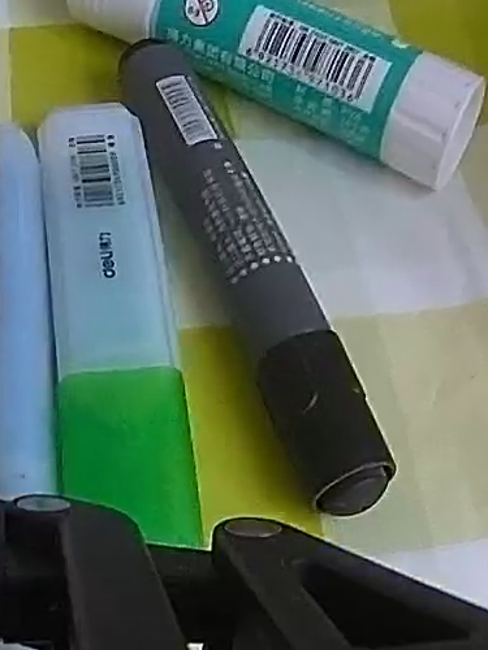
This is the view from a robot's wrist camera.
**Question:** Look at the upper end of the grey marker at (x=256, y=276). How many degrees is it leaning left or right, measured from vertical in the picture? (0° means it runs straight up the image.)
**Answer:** 27° left

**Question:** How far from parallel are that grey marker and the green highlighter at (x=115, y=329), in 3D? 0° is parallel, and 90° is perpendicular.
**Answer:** 11°

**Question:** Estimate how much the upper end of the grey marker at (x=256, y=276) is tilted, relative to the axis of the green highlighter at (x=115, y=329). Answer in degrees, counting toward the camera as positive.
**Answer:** 5

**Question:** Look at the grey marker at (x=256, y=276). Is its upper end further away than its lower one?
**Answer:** Yes

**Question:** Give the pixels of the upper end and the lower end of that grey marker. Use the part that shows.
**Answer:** (x=131, y=47) and (x=366, y=511)

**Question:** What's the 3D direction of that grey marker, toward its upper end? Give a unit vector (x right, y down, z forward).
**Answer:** x=-0.38, y=-0.78, z=0.50

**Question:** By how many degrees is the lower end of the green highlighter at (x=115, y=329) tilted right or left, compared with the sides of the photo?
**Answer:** 8° right

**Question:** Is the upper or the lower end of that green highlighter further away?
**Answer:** The upper end

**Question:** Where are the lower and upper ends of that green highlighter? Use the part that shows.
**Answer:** (x=141, y=553) and (x=80, y=105)

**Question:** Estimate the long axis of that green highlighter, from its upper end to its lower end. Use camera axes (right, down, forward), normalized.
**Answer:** x=0.20, y=0.80, z=-0.56

